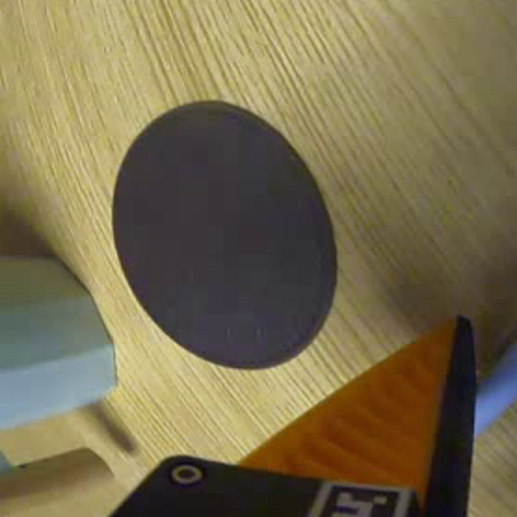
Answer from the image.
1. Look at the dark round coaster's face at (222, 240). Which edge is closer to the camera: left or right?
The right edge.
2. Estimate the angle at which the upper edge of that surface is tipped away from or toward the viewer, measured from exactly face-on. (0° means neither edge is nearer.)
15° toward the viewer.
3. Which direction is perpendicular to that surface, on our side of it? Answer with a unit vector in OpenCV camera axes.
x=-0.58, y=0.23, z=-0.78
